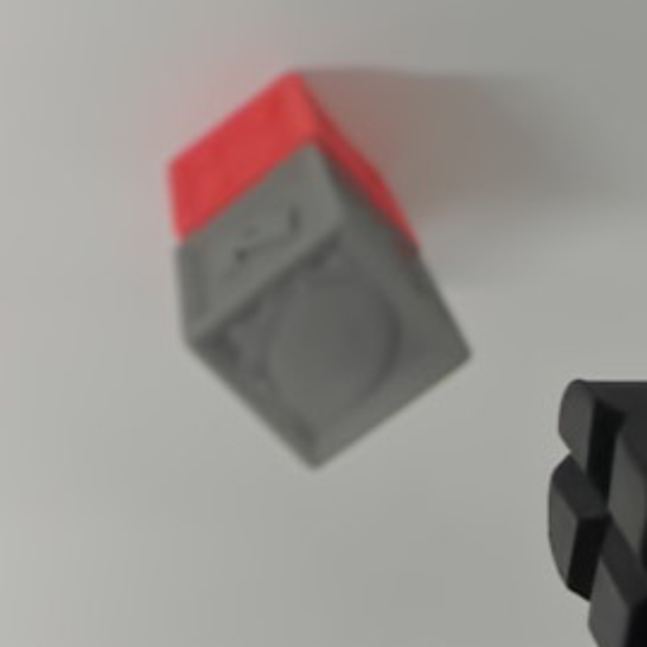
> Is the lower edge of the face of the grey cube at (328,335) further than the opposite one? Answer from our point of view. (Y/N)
Y
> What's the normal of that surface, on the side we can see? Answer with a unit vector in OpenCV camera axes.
[0.12, 0.42, -0.90]
